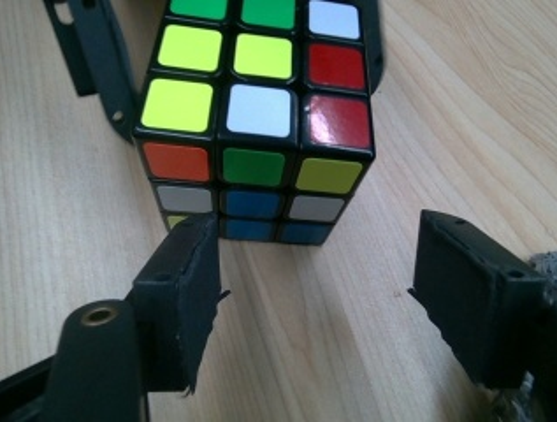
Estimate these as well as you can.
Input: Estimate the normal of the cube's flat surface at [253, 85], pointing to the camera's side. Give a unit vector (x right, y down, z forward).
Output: [0.12, -0.41, -0.91]
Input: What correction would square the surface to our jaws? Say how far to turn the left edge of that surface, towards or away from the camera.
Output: turn it 7 degrees away from the camera
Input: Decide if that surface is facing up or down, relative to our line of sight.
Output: up
